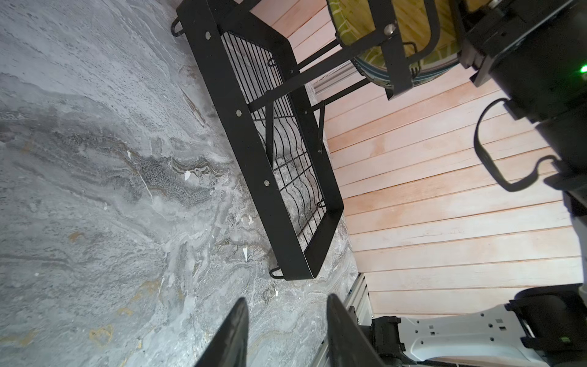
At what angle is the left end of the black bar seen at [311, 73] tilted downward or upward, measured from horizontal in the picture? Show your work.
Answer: Ends: left [248, 108]; right [387, 30]
Result: downward by 29 degrees
